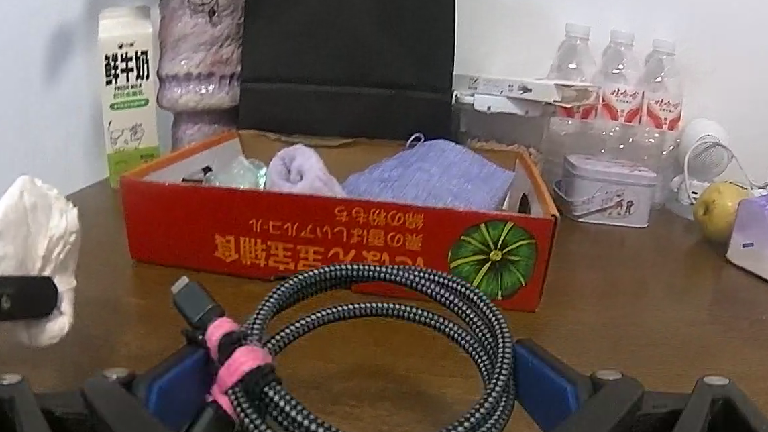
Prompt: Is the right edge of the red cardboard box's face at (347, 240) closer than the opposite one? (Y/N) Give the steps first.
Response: Normal (right, down, forward): (-0.16, 0.36, -0.92)
Result: Y

